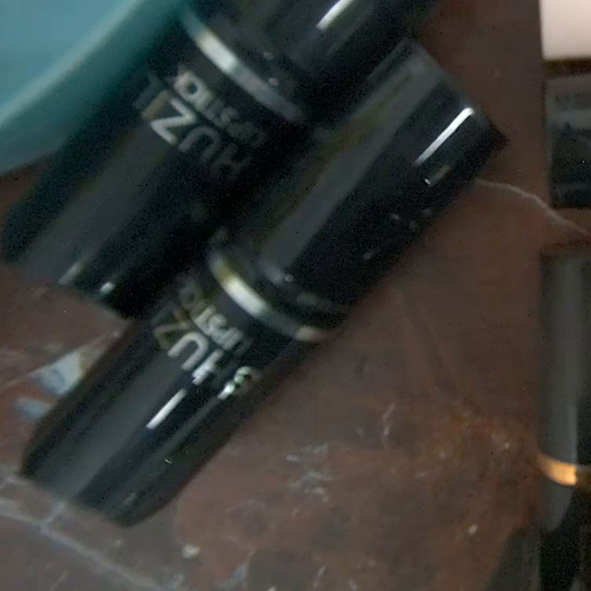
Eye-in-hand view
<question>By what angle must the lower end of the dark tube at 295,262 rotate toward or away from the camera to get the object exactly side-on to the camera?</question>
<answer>Turn it toward the camera by 25 degrees</answer>
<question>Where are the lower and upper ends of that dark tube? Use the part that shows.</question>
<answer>67,499 and 460,90</answer>
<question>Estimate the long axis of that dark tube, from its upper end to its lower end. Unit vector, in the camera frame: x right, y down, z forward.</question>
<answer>[-0.61, 0.69, 0.39]</answer>
